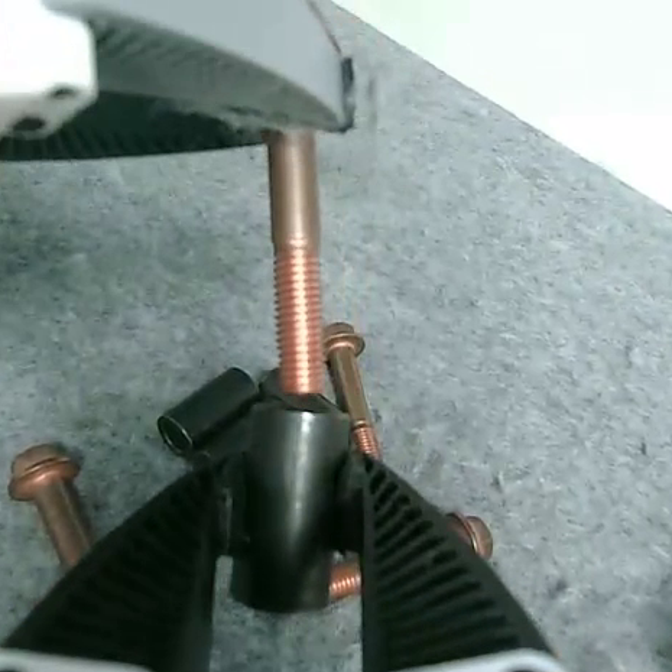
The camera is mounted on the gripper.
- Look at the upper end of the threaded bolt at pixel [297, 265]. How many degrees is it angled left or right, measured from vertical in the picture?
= 2° left
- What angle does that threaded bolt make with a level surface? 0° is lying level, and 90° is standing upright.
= 40°
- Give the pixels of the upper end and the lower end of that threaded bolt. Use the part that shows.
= [292, 130] and [301, 393]
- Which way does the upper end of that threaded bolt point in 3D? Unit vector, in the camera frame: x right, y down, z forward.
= (-0.04, -1.00, 0.04)
